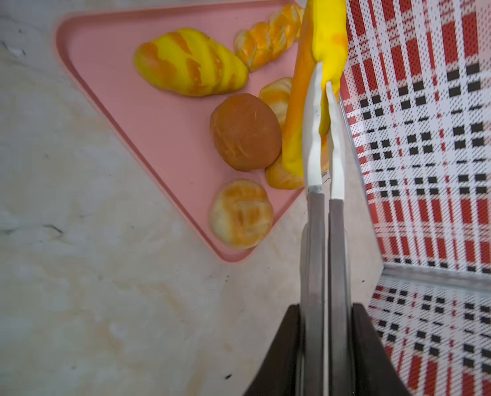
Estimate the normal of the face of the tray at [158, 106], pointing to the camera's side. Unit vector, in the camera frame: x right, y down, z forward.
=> (0.57, -0.04, -0.82)
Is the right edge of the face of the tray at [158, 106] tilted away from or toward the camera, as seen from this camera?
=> Away from the camera
